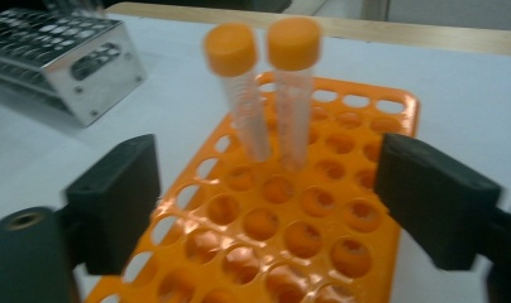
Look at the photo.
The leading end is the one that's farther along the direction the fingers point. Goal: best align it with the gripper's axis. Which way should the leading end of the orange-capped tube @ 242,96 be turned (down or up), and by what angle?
Turn it up by 49 degrees.

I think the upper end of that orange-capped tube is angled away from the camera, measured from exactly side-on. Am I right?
No.

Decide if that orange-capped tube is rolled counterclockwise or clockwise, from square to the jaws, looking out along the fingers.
Counterclockwise.

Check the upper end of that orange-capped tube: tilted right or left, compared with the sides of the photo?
Left.

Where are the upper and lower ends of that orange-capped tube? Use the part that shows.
222,24 and 260,161

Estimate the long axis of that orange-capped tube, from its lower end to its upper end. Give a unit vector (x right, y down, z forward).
(-0.14, -0.50, -0.85)

